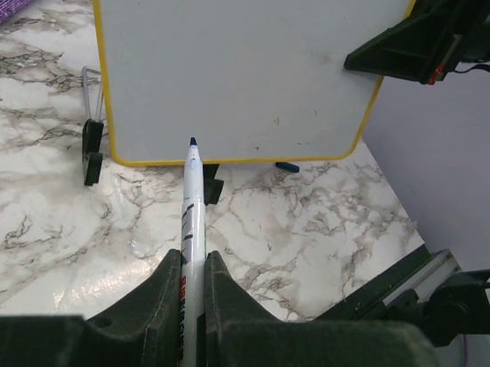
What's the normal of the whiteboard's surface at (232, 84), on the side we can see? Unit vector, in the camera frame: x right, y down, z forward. [0.26, 0.60, -0.76]
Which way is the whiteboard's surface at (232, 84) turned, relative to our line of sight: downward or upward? down
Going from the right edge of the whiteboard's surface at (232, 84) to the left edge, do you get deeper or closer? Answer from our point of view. closer
